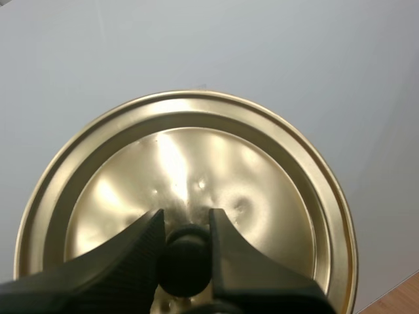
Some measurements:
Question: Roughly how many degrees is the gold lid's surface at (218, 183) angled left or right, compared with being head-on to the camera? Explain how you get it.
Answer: Normal (right, down, forward): x=0.01, y=-0.08, z=-1.00
Result: Right by 2 degrees

